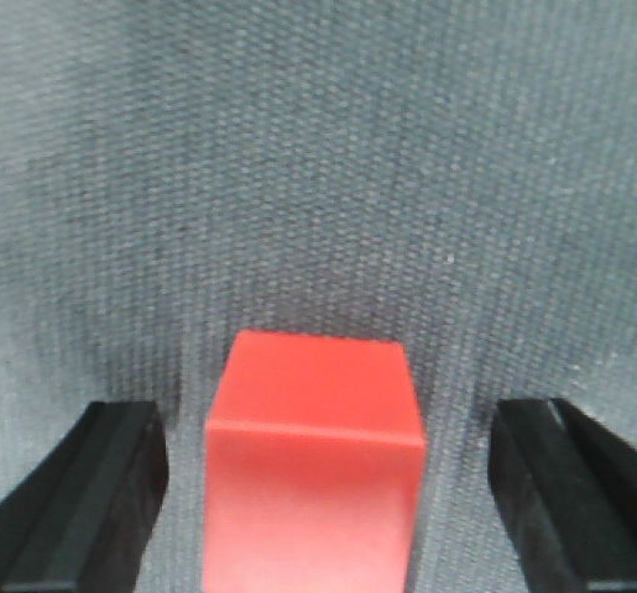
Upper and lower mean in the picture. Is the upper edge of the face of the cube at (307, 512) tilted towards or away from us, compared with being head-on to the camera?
towards us
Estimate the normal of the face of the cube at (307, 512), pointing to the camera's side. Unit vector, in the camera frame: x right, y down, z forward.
(-0.03, 0.36, -0.93)
